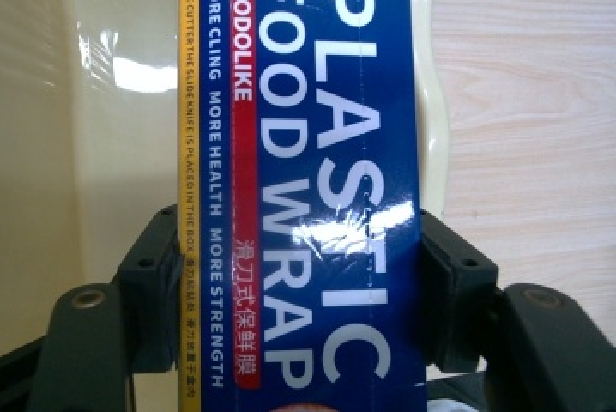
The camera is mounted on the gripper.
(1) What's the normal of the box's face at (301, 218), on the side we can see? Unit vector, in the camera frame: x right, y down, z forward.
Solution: (0.19, -0.07, -0.98)
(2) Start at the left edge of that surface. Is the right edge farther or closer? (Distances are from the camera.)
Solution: farther
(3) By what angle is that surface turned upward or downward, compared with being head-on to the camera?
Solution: 2 degrees up
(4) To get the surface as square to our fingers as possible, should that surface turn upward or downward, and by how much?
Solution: turn it 21 degrees down
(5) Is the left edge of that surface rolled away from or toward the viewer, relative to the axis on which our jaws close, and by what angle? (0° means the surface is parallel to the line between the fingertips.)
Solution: 2 degrees toward
